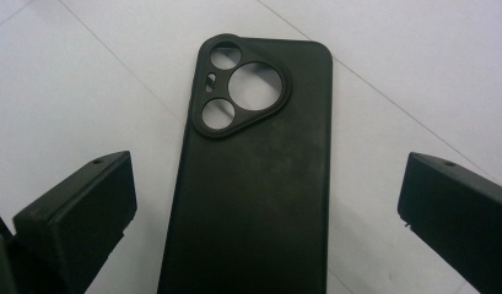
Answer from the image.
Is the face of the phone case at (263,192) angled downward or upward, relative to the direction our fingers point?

Up.

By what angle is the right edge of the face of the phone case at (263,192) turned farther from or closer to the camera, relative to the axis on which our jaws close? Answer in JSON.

{"direction": "closer", "degrees": 3}

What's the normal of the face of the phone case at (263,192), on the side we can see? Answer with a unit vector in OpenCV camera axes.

x=-0.02, y=-0.25, z=-0.97

